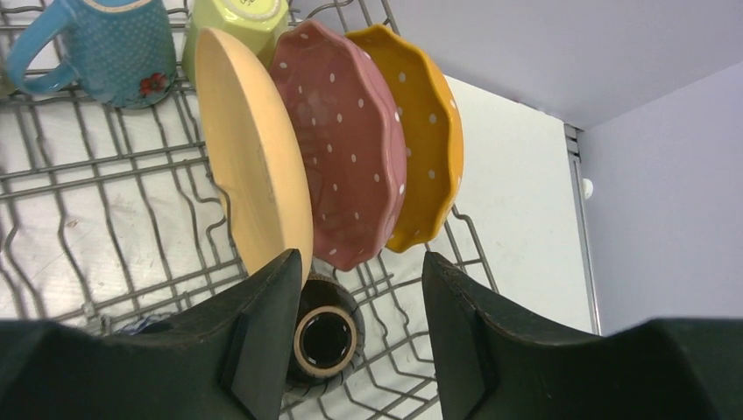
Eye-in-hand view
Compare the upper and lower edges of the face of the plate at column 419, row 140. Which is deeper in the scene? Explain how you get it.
Normal (right, down, forward): [-0.76, 0.24, -0.60]
Result: The lower edge

